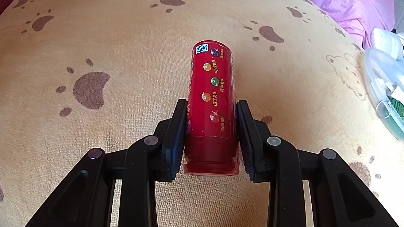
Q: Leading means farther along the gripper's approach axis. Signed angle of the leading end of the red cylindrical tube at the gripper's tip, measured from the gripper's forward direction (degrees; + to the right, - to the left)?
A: 0
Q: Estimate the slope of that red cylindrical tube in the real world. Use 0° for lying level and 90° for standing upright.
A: 9 degrees
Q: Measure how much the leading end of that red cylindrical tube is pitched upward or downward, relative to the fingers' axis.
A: 36 degrees up
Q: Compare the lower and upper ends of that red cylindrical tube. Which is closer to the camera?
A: lower
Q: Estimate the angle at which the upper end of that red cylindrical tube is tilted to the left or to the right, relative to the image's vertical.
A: 1 degree left
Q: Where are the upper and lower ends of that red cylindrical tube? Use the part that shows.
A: <211, 40> and <212, 175>
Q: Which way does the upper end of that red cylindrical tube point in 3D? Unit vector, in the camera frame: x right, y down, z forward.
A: (0.02, -0.93, 0.36)
